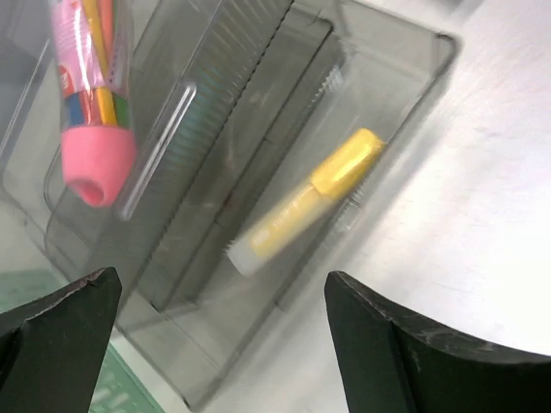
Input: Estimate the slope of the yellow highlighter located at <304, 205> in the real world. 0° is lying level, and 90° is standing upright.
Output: 4°.
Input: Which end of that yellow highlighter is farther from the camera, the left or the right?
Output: Left.
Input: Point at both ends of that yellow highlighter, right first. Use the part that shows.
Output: <379, 137> and <235, 266>
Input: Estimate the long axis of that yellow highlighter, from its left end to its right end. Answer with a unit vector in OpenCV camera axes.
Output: [0.71, -0.66, -0.26]
